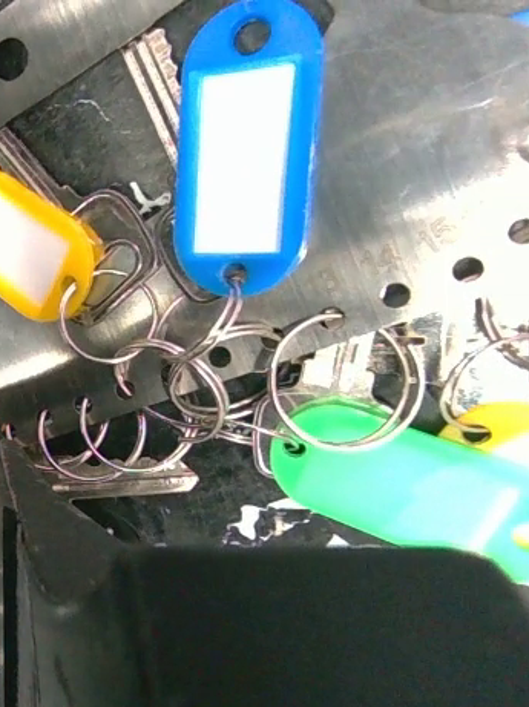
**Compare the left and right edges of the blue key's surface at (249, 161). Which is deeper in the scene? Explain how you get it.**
Normal (right, down, forward): x=-0.11, y=0.13, z=-0.98
Result: the left edge

